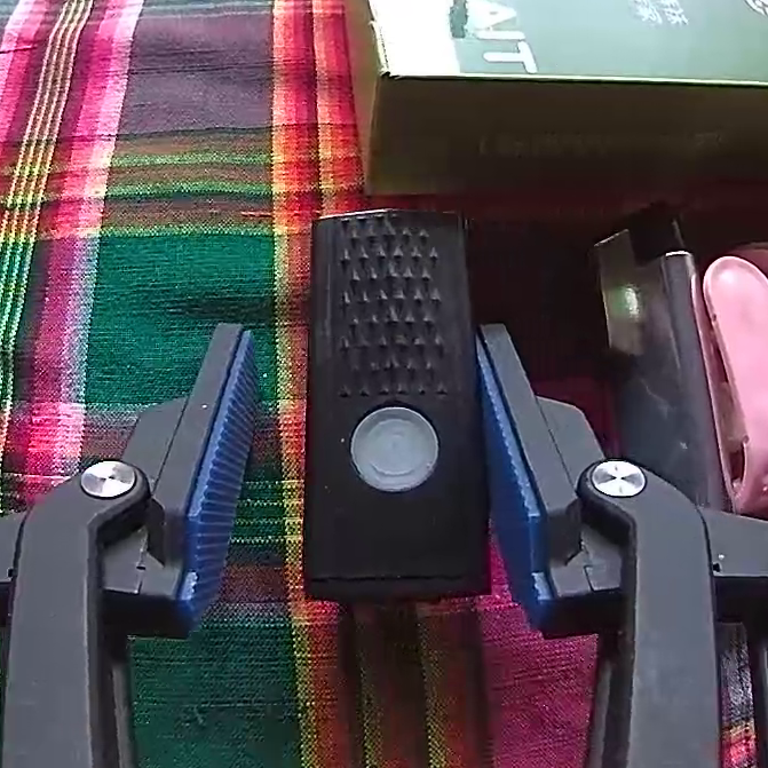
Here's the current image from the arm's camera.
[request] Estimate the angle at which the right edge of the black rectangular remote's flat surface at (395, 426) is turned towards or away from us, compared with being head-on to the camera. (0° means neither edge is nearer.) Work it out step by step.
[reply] Normal (right, down, forward): x=-0.02, y=-0.29, z=-0.96
Result: 0 deg
